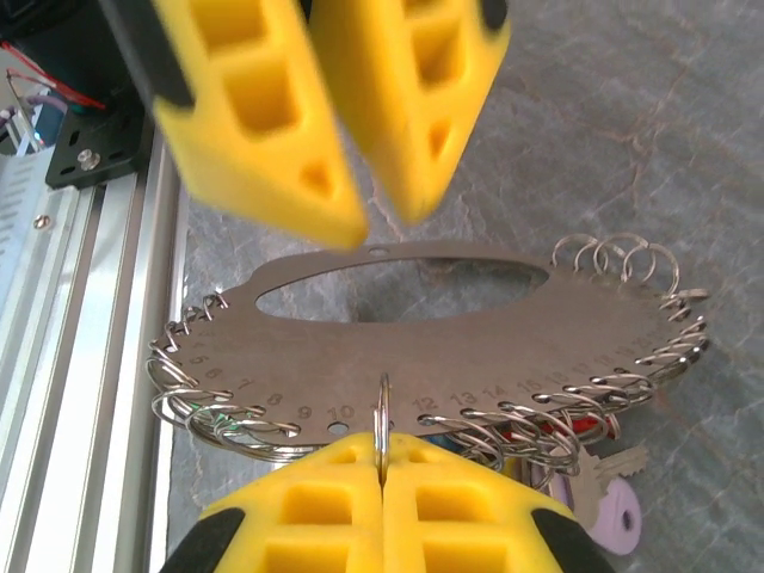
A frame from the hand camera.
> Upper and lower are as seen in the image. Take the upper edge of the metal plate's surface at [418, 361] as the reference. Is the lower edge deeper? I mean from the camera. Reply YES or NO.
NO
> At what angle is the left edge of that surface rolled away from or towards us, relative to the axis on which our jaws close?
1 deg towards.
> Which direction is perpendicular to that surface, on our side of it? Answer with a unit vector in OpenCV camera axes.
[0.02, -0.92, -0.38]
